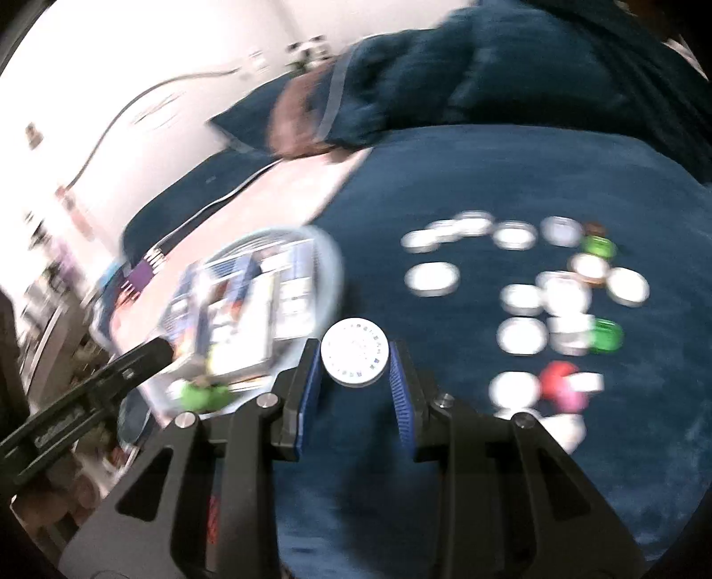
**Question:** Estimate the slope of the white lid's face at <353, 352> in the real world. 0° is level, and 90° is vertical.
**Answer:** 23 degrees

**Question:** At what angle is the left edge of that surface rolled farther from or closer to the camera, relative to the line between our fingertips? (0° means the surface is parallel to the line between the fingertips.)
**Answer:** 3 degrees farther

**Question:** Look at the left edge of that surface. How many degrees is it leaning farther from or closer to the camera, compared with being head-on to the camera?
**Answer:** 2 degrees farther

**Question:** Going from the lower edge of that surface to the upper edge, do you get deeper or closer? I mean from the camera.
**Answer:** deeper

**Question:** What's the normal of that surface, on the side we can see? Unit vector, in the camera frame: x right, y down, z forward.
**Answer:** (-0.04, -0.52, -0.85)

